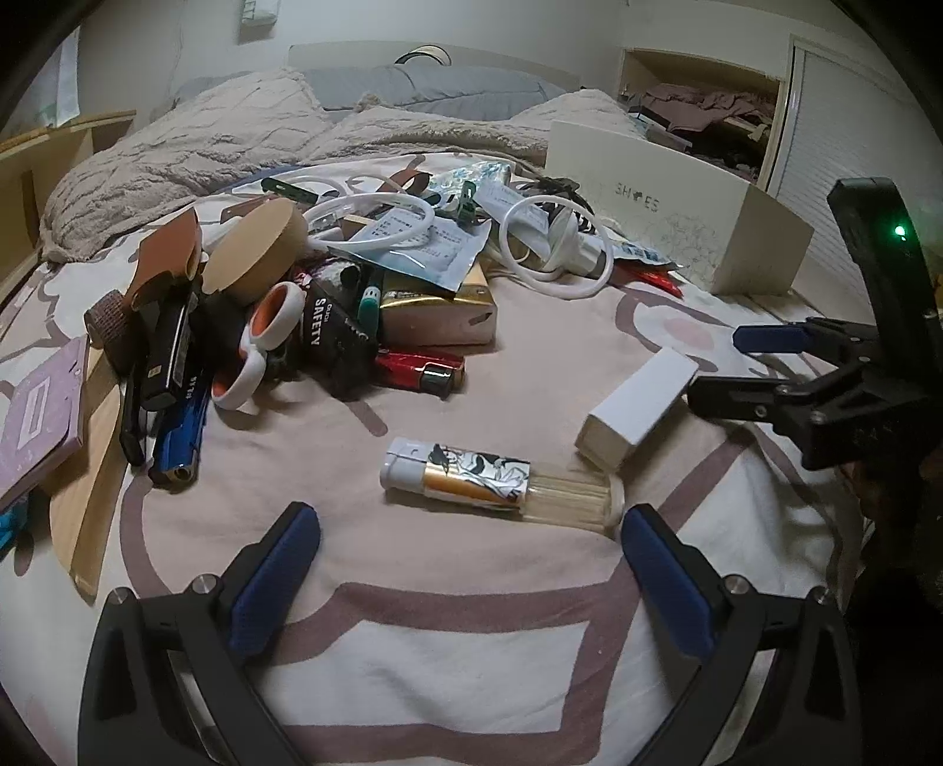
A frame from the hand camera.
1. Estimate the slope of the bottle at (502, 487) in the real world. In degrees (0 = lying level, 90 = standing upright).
9°
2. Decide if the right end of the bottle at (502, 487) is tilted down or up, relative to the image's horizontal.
down
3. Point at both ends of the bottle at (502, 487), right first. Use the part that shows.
(621, 510) and (384, 458)
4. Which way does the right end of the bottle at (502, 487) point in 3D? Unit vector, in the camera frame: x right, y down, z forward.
x=0.97, y=0.25, z=0.07
